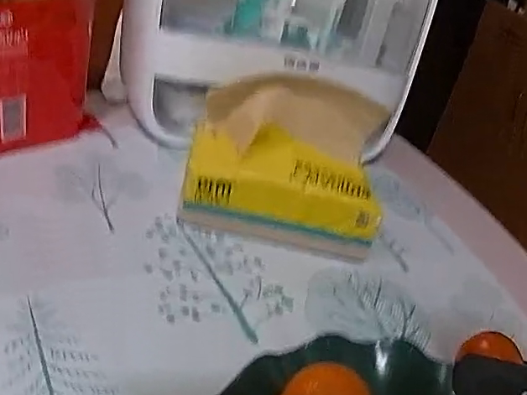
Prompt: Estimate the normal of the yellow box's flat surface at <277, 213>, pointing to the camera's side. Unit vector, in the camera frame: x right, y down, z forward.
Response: [0.02, 0.45, -0.89]

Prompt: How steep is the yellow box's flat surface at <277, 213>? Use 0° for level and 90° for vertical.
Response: 87 degrees

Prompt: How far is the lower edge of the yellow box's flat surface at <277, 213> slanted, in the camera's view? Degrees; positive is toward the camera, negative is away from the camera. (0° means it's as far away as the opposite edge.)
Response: -28

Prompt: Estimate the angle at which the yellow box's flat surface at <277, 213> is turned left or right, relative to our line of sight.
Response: 3 degrees right

